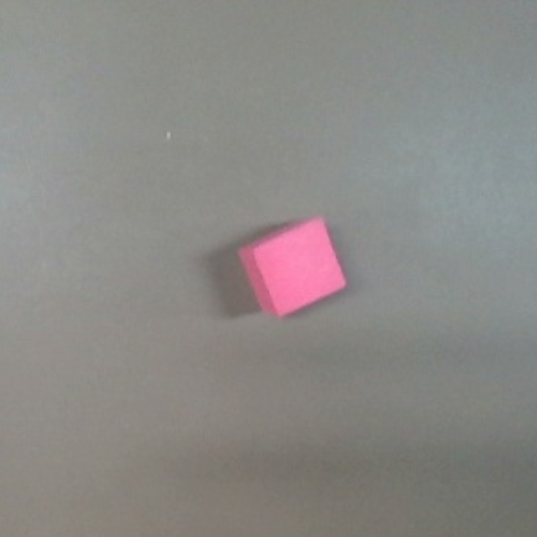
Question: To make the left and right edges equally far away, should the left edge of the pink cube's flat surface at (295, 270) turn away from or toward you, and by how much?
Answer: Turn it away from me by 12°

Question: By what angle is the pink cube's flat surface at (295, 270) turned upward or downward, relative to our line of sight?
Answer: Downward by 2°

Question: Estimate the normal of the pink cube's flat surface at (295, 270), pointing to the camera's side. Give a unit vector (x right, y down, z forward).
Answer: (0.18, 0.03, -0.98)

